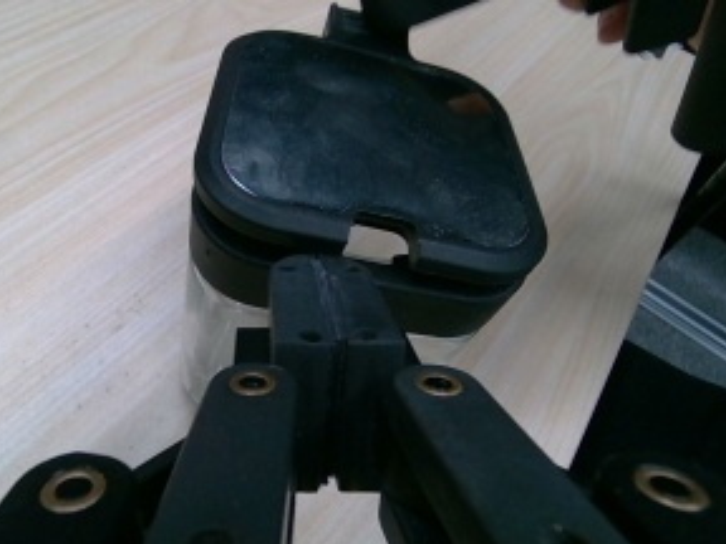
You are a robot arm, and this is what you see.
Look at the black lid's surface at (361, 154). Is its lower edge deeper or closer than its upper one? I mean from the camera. closer
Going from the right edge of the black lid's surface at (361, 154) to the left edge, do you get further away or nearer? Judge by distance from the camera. nearer
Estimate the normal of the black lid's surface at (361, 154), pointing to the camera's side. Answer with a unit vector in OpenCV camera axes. [0.29, -0.60, -0.75]
